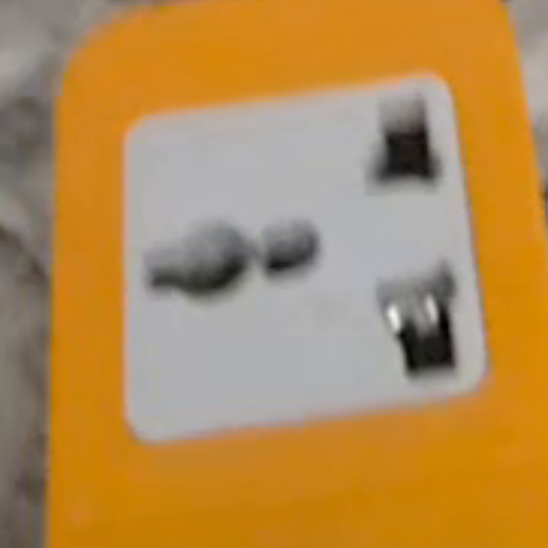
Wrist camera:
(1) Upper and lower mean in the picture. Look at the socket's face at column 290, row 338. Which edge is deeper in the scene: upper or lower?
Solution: Upper
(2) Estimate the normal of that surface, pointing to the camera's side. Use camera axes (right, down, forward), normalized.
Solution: x=-0.12, y=-0.50, z=-0.86
